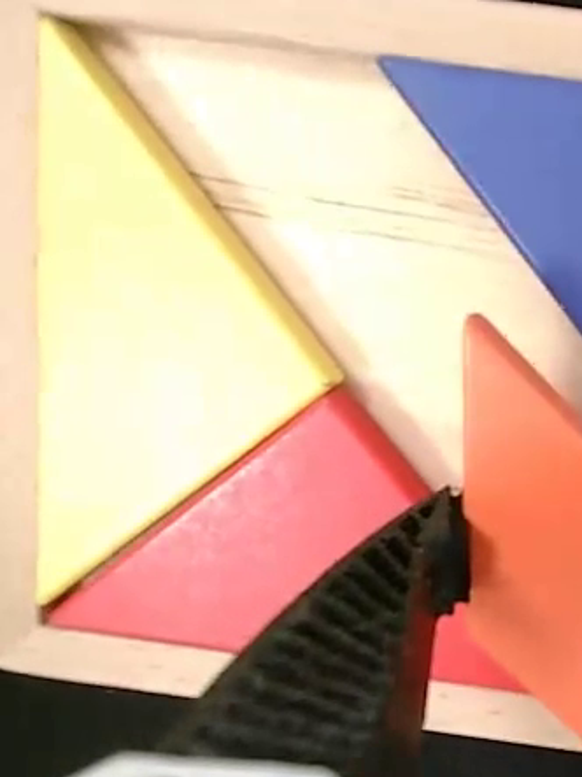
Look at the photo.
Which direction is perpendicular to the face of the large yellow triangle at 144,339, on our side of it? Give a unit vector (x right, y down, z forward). (-0.37, 0.19, -0.91)
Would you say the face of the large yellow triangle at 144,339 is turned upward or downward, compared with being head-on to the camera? Down
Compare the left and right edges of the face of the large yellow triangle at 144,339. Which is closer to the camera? Right
